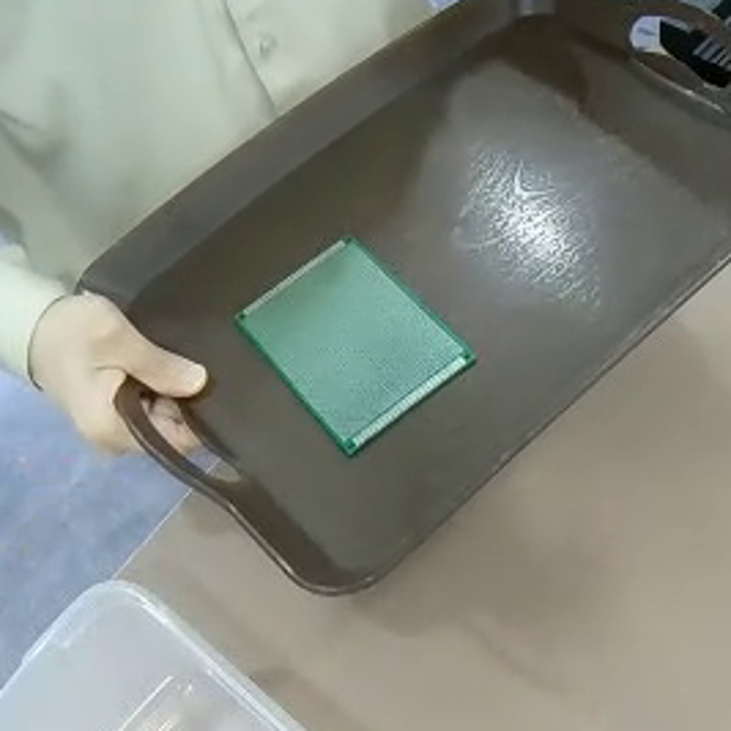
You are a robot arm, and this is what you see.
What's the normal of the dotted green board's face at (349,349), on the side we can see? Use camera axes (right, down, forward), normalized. (-0.27, -0.52, -0.81)
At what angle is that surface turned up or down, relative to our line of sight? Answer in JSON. {"direction": "up", "degrees": 34}
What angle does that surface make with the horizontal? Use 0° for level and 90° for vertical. 2 degrees
